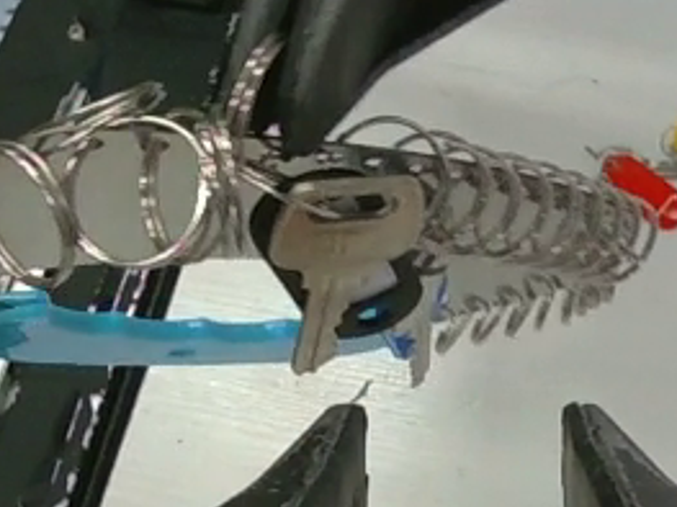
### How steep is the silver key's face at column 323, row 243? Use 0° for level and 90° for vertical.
73 degrees

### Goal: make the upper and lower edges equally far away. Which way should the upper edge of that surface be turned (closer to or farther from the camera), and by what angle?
turn it farther from the camera by 44 degrees

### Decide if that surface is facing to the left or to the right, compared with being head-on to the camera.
right

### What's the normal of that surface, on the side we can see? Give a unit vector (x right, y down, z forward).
x=0.38, y=0.66, z=-0.65

